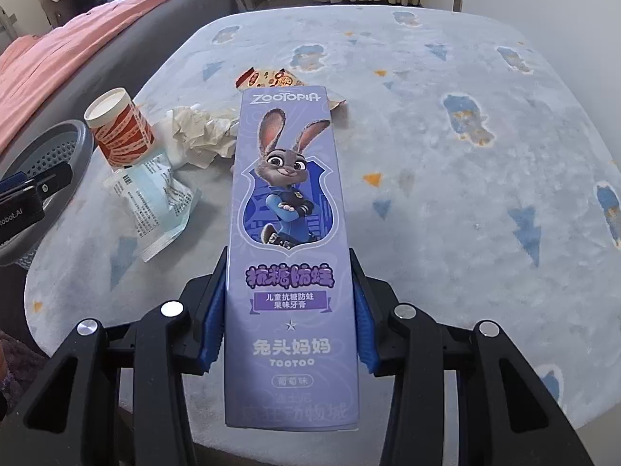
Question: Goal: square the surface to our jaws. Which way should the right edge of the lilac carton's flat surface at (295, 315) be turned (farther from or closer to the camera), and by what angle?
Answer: Turn it 1° farther from the camera.

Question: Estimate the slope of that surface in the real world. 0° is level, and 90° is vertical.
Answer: 9°.

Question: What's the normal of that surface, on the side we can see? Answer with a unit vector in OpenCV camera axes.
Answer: [0.04, -0.39, -0.92]

